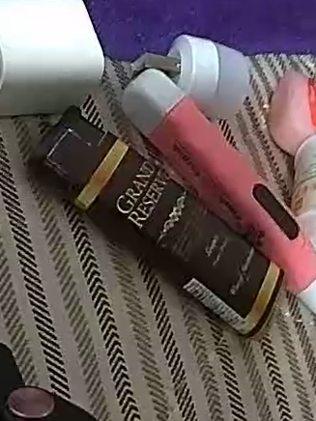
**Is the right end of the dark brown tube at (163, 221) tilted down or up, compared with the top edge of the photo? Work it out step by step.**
Ends: right (273, 314); left (48, 131)
Result: Down.

